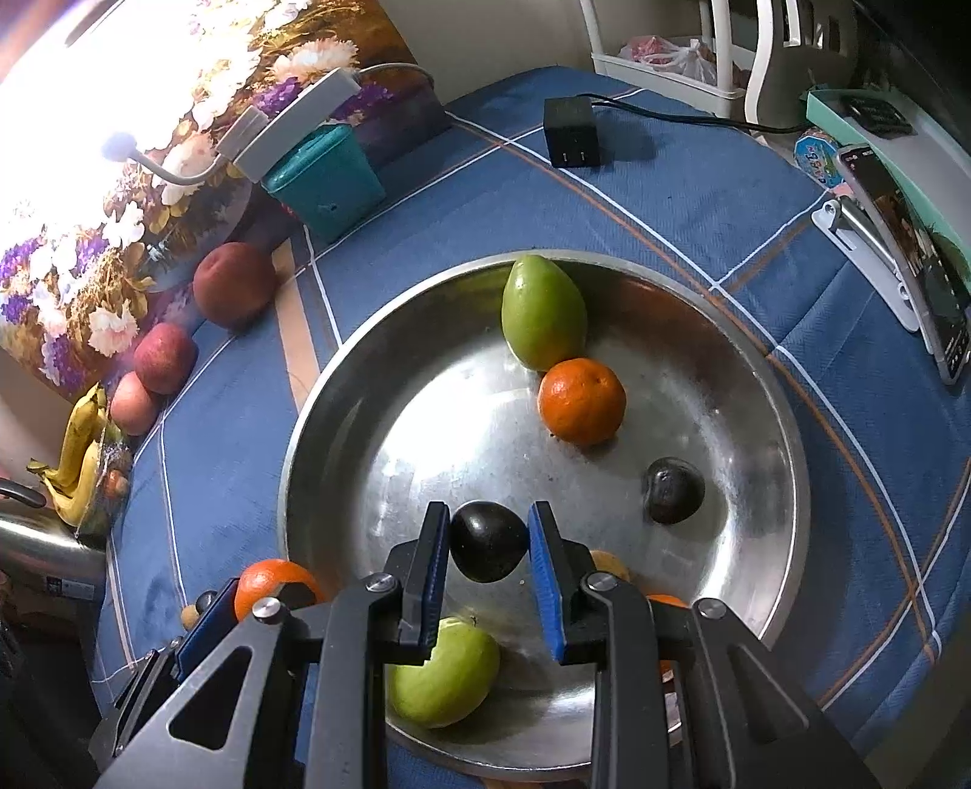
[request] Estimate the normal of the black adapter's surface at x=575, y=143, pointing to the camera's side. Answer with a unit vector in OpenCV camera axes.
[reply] (-0.07, 0.89, -0.45)
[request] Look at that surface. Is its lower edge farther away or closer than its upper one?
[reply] farther away
